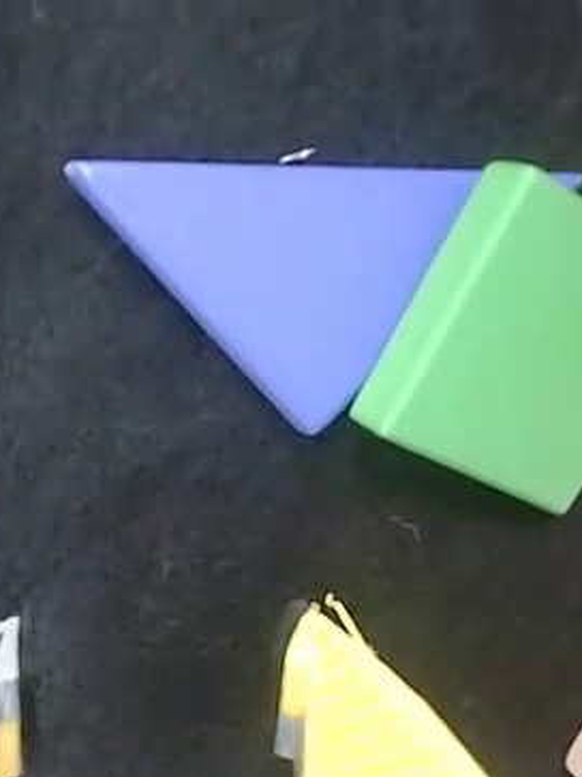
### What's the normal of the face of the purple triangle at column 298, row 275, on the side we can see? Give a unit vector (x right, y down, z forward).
[0.16, 0.10, -0.98]

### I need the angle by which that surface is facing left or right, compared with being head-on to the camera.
right by 9 degrees

